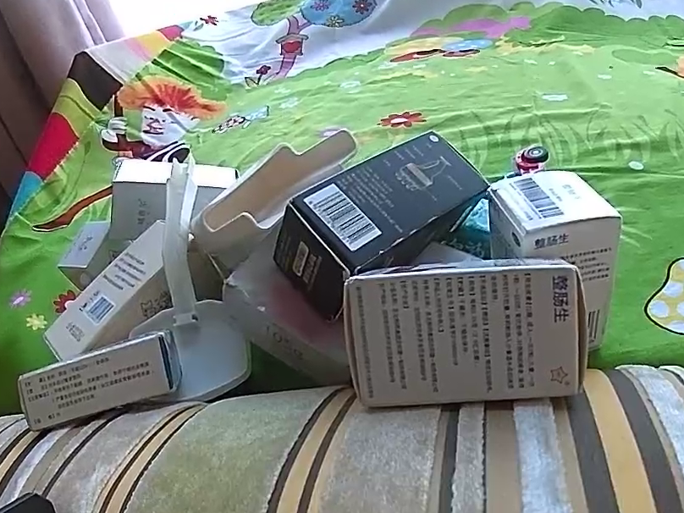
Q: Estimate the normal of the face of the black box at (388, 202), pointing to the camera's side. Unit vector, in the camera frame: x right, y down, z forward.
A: x=0.24, y=-0.54, z=-0.80
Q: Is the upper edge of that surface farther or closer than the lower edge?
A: Farther.
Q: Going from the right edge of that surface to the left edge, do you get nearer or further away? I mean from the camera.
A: Nearer.
